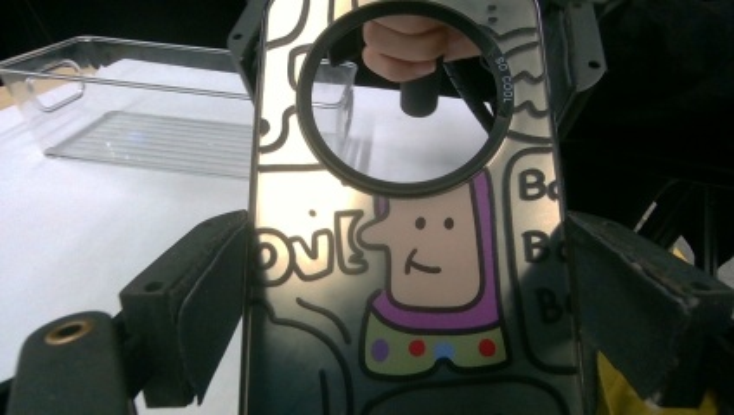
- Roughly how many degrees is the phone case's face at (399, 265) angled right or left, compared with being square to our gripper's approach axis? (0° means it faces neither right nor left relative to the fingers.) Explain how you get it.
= Normal (right, down, forward): x=-0.03, y=-0.23, z=-0.97
Fingers: x=0.00, y=-0.32, z=0.95
Result: left by 2 deg
